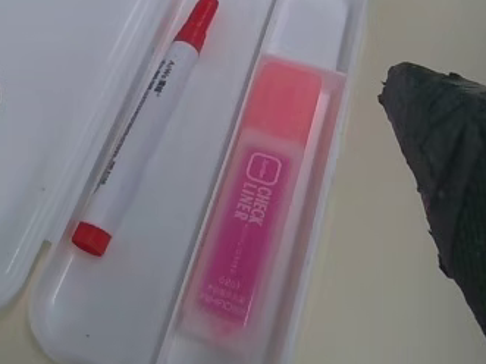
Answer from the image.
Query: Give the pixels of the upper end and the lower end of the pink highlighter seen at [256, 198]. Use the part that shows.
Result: [295, 63] and [213, 343]
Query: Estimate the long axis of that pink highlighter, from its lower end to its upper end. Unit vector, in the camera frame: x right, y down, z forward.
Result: x=0.29, y=-0.88, z=0.38
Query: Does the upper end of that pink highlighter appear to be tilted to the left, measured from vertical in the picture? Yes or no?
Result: No
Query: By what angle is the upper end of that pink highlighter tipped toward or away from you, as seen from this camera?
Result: 23° away
